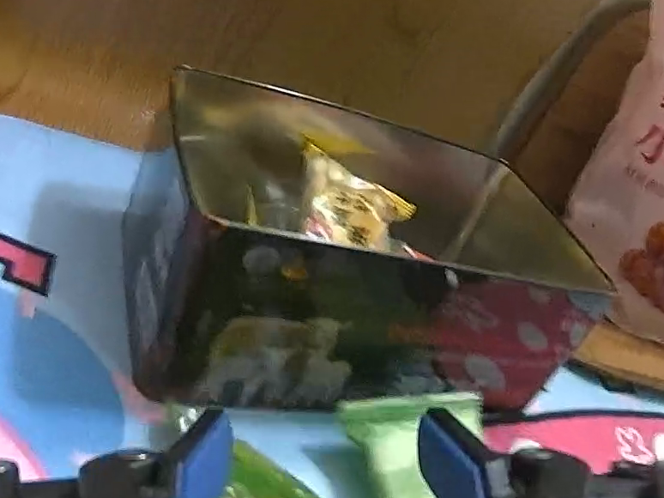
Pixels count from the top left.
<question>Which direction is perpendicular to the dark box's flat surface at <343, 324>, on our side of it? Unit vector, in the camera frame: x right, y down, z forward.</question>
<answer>[0.29, 0.60, -0.75]</answer>
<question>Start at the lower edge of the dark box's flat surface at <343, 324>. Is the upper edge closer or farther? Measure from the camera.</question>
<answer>Closer</answer>
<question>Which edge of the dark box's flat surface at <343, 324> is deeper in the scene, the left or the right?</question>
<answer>Right</answer>
